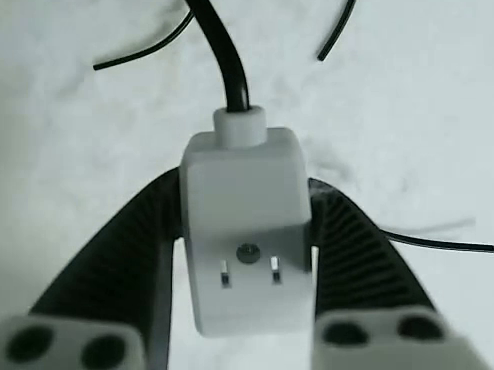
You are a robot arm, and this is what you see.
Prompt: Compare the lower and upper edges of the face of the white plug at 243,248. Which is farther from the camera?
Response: the lower edge

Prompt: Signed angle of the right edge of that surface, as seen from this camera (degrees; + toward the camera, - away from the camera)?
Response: 1

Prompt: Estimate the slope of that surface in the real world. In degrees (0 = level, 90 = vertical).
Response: 10 deg

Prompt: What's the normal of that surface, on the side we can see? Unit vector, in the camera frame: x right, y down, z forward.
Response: x=-0.01, y=0.26, z=-0.97

